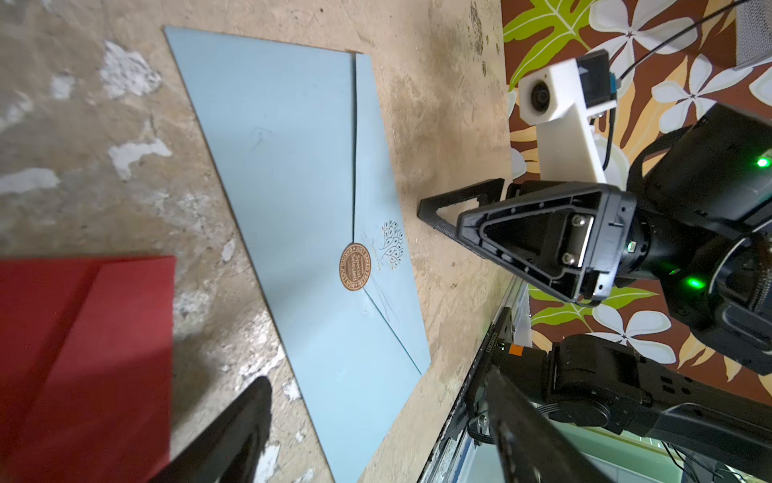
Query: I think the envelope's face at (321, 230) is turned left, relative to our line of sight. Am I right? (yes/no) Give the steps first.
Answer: Normal (right, down, forward): x=0.80, y=0.01, z=-0.60
Result: No.
